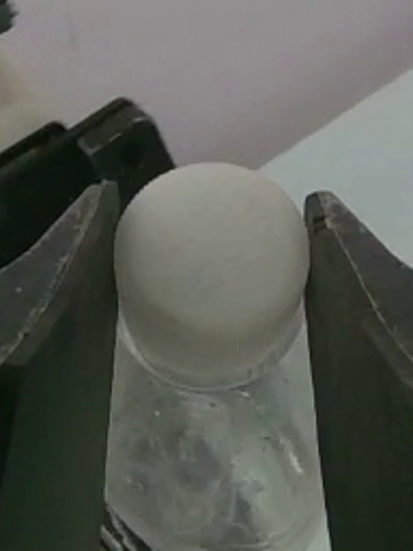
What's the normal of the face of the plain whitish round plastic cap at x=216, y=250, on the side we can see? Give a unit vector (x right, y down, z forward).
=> x=0.02, y=-0.28, z=-0.96
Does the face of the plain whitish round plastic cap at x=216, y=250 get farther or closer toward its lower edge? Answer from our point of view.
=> closer
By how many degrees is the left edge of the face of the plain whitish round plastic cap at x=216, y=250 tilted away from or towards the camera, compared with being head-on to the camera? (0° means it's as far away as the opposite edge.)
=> towards the camera by 2°
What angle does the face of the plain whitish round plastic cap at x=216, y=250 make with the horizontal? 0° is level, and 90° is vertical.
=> 38°
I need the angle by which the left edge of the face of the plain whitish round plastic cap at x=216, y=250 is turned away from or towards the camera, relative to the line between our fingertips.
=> towards the camera by 2°
